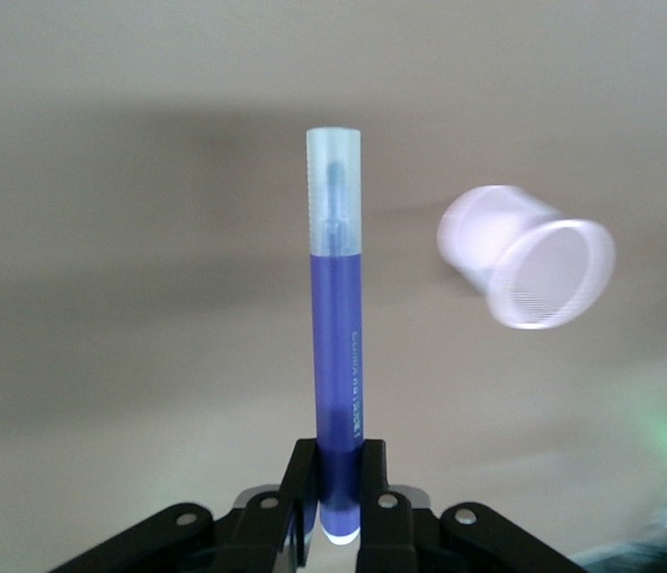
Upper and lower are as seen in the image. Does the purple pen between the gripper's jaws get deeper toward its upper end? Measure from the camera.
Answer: No.
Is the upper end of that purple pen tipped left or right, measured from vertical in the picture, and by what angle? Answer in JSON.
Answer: {"direction": "left", "degrees": 1}
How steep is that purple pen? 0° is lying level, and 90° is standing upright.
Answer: 22 deg.
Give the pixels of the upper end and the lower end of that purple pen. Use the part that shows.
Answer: (334, 128) and (342, 543)
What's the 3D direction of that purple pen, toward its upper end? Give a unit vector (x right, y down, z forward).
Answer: (-0.02, -0.99, -0.15)
